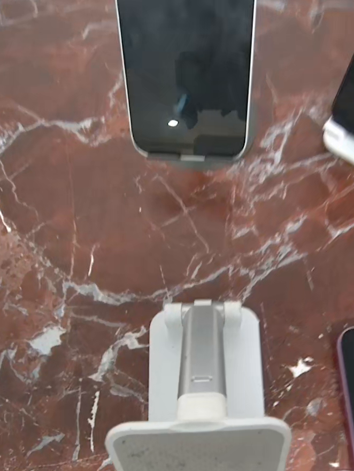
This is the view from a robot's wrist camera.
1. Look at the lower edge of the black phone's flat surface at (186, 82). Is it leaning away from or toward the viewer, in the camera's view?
away from the viewer
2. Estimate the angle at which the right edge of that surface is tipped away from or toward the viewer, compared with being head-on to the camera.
6 degrees toward the viewer
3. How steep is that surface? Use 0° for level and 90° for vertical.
56 degrees
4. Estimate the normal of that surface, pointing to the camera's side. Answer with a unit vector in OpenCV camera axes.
(-0.13, 0.48, -0.87)
